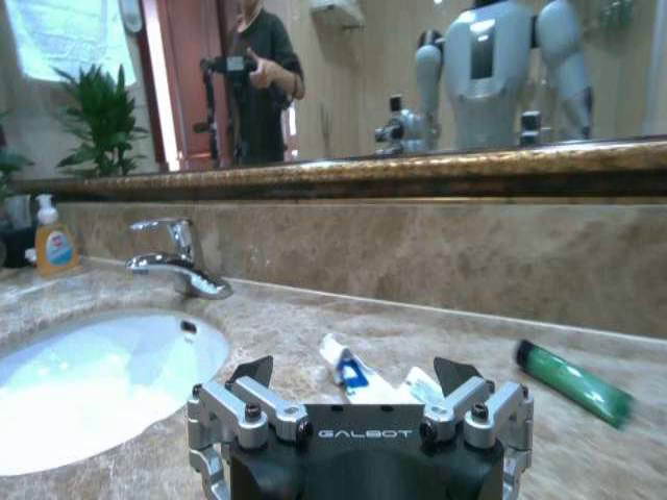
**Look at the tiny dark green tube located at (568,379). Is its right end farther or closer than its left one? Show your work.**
Ends: right (630,416); left (517,349)
Axis, left to right (right, down, forward): [0.57, 0.26, -0.78]
Result: Closer.

